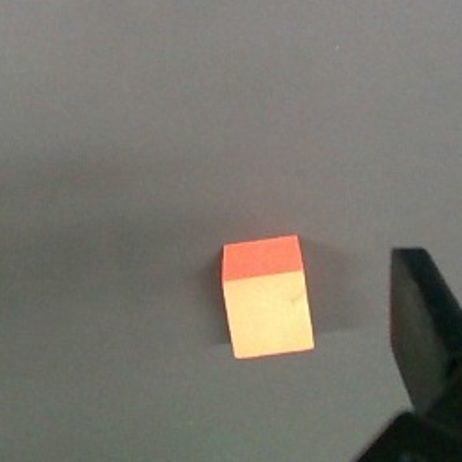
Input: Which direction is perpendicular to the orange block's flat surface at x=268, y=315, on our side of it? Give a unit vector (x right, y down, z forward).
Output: [-0.01, 0.32, -0.95]
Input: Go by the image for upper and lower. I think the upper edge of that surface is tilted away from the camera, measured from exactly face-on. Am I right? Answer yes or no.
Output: no
